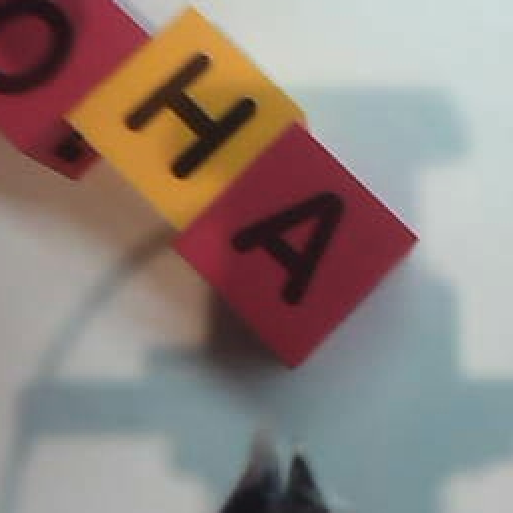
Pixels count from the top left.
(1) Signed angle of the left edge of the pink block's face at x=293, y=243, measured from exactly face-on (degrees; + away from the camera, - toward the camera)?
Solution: 4
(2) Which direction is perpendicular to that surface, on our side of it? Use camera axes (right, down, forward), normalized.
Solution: x=-0.10, y=-0.10, z=-0.99
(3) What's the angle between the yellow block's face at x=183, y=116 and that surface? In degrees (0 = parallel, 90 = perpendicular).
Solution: 1 deg.
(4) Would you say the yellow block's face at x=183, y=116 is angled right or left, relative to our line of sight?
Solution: Left.
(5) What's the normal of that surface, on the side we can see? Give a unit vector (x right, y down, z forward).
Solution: x=-0.11, y=-0.10, z=-0.99
